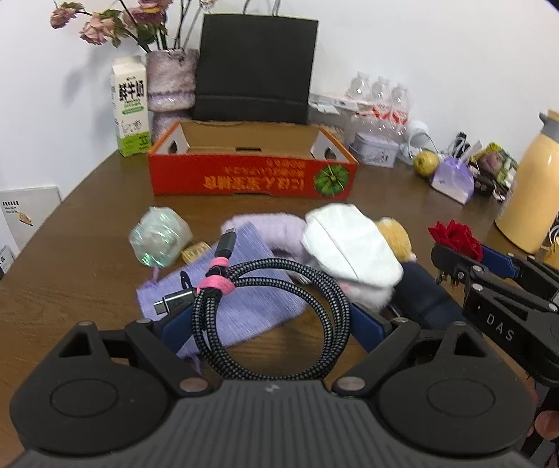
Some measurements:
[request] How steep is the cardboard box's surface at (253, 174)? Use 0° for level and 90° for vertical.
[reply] 87°
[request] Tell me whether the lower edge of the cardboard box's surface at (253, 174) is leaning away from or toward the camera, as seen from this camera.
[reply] Away from the camera
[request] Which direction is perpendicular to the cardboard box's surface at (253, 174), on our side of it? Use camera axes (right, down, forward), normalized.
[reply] [0.12, 0.64, -0.76]
